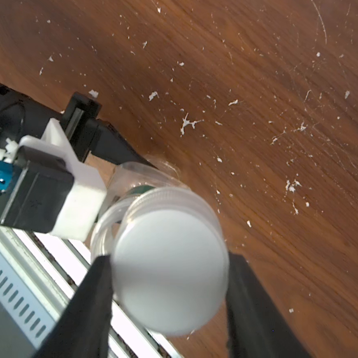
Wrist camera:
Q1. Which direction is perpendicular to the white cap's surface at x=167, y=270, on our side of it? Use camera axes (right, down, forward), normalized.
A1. (0.07, 0.26, -0.96)

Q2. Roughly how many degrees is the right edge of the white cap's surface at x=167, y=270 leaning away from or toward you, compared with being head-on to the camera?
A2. away from me by 1 degree

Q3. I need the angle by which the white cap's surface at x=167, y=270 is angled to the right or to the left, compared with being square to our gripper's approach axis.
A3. 0 degrees

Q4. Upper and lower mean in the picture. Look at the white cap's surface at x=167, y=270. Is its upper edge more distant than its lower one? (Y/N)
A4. N

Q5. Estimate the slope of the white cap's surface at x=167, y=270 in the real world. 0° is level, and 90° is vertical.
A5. 12 degrees

